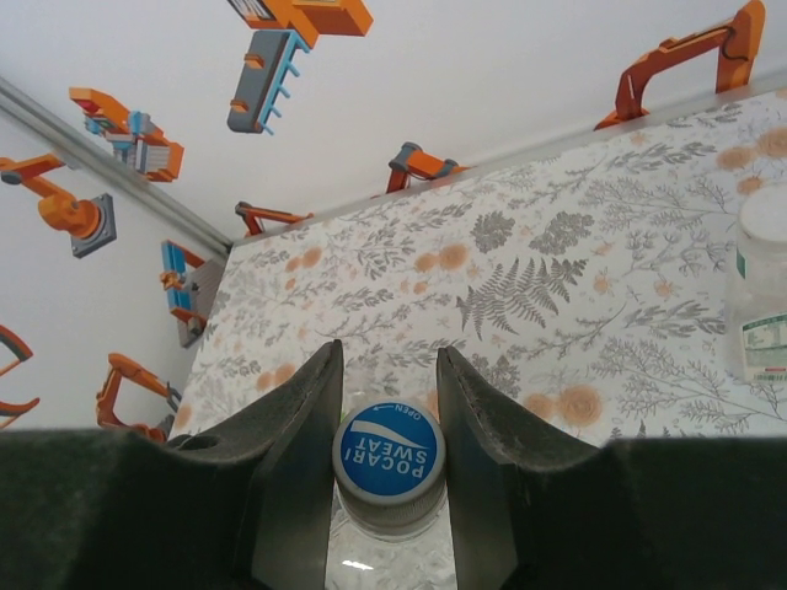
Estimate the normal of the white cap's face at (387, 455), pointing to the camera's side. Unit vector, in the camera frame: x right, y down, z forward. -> [-0.09, -0.69, -0.72]
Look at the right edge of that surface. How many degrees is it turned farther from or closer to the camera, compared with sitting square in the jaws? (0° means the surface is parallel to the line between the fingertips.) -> 5 degrees closer
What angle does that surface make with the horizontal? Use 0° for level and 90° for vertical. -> 28 degrees
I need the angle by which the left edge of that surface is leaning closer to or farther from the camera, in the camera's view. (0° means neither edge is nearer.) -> 6 degrees farther
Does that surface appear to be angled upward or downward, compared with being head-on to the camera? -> up
